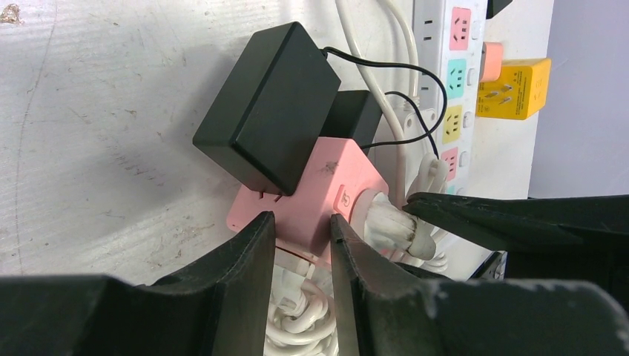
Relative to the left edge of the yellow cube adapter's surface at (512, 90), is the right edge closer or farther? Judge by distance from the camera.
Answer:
closer
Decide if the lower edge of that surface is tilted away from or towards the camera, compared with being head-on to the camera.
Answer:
away
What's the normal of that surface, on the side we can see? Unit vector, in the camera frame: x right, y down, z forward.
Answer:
(-0.66, 0.40, -0.63)
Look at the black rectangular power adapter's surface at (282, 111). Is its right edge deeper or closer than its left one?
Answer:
deeper
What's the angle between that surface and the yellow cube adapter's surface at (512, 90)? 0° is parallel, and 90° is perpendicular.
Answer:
87°
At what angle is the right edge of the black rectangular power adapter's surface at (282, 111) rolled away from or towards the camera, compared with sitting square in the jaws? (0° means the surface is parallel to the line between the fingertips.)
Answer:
away by 48°
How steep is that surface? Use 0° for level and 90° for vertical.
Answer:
12°
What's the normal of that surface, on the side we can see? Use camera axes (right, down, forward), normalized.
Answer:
(0.74, 0.04, -0.67)
